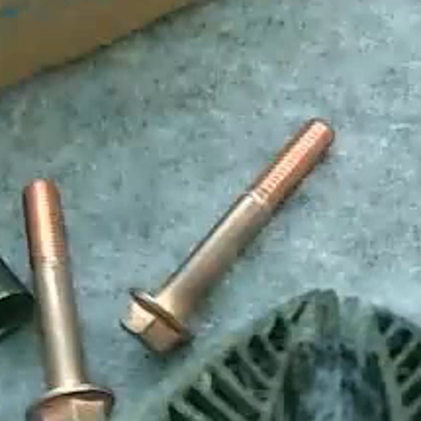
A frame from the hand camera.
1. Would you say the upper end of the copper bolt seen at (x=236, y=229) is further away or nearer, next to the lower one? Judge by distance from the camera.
Further away.
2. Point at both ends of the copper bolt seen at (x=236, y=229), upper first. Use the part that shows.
(x=326, y=122) and (x=140, y=342)
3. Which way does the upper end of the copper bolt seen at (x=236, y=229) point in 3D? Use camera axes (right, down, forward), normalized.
[0.63, -0.75, 0.21]
